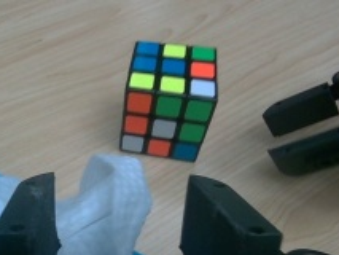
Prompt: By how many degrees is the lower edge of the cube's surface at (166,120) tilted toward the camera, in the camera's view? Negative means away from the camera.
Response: -40

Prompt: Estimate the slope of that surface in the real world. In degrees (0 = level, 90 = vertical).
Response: 88 degrees

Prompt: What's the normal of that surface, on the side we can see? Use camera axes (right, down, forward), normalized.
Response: (-0.05, 0.66, -0.75)

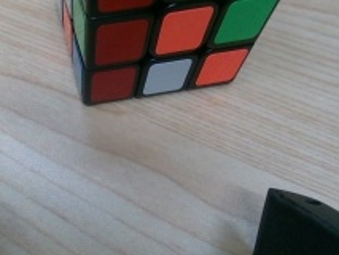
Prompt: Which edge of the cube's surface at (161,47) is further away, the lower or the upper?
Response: Lower

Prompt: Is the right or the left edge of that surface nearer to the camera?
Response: Left

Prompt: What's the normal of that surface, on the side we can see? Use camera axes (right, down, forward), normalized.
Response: (0.31, 0.80, -0.51)

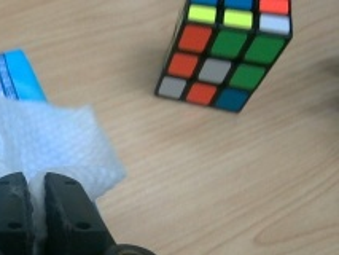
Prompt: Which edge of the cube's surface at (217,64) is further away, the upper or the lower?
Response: Lower

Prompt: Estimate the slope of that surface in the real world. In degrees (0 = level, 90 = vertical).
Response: 88 degrees

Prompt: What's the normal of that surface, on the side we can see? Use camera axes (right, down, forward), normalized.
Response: (-0.09, 0.68, -0.73)

